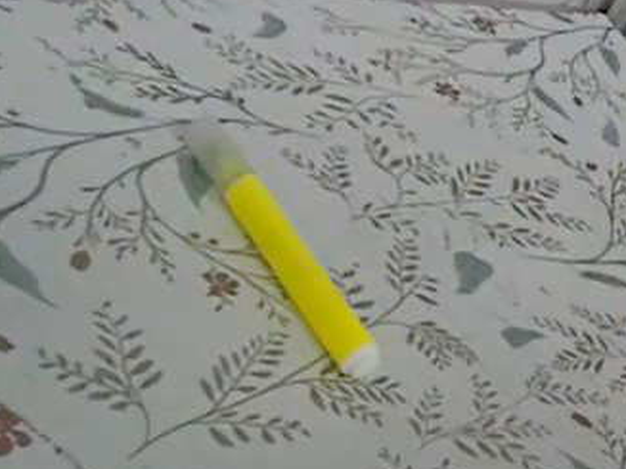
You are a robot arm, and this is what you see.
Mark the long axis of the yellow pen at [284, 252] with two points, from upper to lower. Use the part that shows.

[193, 120] and [370, 377]

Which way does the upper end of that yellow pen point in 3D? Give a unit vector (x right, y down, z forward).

(-0.45, -0.66, 0.60)

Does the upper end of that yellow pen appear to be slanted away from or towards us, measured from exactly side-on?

Away

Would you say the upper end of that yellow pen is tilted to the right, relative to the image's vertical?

No

